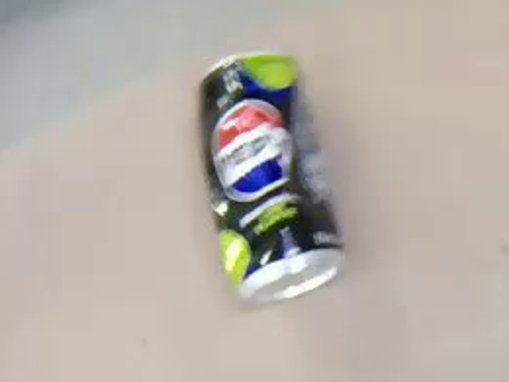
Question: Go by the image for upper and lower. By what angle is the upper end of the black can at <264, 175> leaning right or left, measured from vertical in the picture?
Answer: 13 degrees left.

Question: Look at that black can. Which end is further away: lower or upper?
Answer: Upper.

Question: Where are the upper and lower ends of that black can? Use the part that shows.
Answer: <240, 53> and <294, 295>

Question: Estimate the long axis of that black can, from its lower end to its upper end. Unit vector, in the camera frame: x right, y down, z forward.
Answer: [-0.24, -0.91, 0.32]

